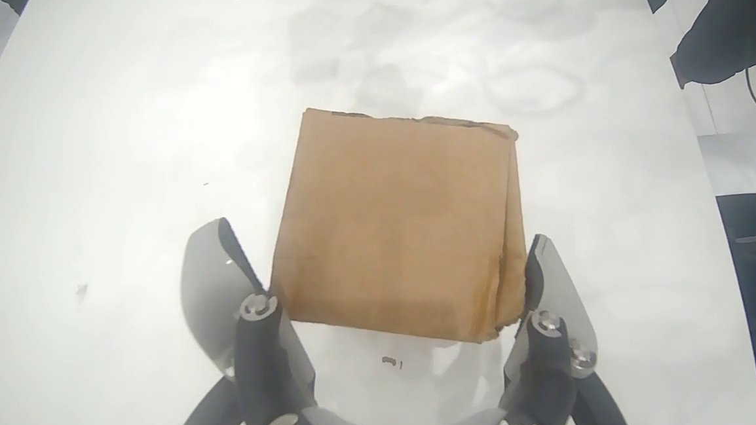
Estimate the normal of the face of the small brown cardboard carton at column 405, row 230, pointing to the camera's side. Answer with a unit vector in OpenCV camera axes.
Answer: [-0.15, -0.28, -0.95]
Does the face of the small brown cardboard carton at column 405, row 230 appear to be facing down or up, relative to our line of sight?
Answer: Up.
